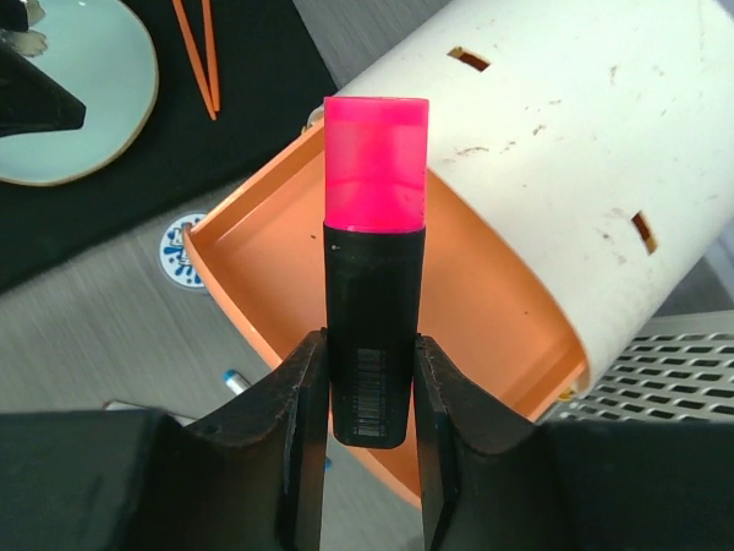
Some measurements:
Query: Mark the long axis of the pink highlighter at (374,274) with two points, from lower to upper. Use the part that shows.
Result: (369,447) and (379,98)
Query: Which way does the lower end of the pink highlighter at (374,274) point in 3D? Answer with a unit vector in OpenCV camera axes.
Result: x=-0.02, y=0.93, z=0.36
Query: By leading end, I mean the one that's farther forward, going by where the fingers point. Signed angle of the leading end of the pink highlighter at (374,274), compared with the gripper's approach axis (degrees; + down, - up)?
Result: -63
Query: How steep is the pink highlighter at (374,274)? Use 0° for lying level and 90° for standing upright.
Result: 27°
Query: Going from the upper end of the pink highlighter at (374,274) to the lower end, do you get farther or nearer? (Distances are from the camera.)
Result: farther
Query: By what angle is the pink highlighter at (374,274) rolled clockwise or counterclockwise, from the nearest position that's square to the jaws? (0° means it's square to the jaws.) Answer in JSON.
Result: {"direction": "clockwise", "degrees": 2}
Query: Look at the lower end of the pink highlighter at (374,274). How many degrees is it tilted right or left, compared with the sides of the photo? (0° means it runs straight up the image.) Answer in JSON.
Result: {"direction": "left", "degrees": 2}
